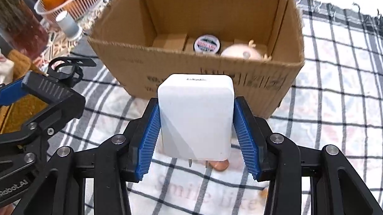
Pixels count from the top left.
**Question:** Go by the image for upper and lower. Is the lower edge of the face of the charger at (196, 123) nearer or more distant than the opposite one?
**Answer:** more distant

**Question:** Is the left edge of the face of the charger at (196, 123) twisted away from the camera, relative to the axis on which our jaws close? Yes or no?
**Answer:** yes

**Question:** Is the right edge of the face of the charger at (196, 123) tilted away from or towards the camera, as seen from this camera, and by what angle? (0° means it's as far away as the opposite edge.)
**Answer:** towards the camera by 9 degrees

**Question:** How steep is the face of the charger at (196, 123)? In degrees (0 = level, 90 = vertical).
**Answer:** 42 degrees

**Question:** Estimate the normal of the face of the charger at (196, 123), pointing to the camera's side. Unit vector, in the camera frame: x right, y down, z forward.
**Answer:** [-0.16, 0.36, -0.92]

